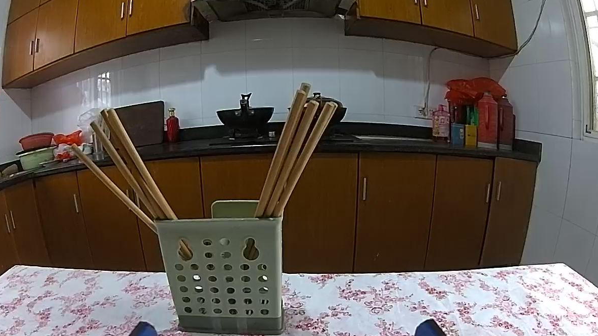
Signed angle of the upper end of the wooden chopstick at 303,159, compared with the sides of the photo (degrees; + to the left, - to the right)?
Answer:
-27
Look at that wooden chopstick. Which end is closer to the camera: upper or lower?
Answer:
The upper end.
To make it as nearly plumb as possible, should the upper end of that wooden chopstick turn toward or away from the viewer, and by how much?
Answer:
Turn it 17° away from the viewer.
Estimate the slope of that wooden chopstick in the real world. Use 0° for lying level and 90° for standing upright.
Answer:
61°.
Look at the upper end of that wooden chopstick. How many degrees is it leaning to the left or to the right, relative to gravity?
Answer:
25° to the right.
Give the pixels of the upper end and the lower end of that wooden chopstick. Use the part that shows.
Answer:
333,102 and 274,216
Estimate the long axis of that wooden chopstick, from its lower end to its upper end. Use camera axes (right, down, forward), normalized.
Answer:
x=0.41, y=-0.82, z=-0.41
